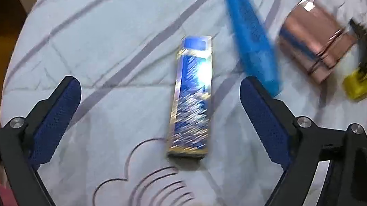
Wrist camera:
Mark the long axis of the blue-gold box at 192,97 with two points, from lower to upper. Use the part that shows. 185,157 and 196,35
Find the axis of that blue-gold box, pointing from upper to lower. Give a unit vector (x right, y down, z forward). (-0.09, 0.91, -0.40)
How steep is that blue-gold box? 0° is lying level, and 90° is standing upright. 0°
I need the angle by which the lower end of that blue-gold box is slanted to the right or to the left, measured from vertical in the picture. left by 5°
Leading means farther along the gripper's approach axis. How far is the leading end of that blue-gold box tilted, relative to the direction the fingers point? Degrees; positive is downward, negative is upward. -29
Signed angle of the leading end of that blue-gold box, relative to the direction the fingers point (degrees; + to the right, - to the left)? 11
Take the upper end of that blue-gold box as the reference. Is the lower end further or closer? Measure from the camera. closer
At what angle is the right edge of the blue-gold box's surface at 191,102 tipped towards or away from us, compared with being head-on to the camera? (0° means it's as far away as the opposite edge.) away by 5°
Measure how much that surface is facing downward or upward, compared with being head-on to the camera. up by 24°
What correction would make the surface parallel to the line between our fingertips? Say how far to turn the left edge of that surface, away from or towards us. turn it towards us by 3°
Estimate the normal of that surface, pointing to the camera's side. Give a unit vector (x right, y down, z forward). (0.06, -0.40, -0.92)
